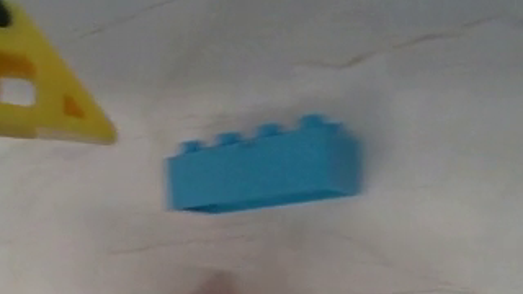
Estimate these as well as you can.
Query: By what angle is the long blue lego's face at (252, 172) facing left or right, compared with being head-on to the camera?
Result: Left by 30 degrees
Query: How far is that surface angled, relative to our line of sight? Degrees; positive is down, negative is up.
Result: -6
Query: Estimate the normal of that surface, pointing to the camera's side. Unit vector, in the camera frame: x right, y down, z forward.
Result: [-0.48, -0.13, -0.87]
